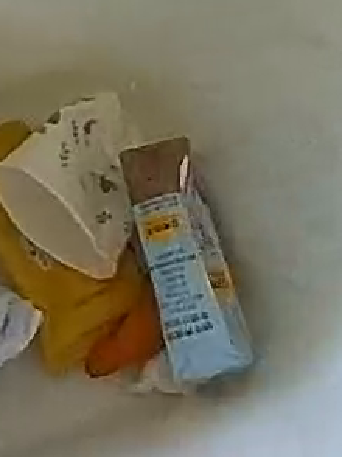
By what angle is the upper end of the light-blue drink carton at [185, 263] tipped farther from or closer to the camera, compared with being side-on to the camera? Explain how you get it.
Ends: upper [153, 141]; lower [218, 384]
Axis, lower to upper (right, down, forward): [-0.25, -0.96, 0.14]
Result: 6 degrees farther
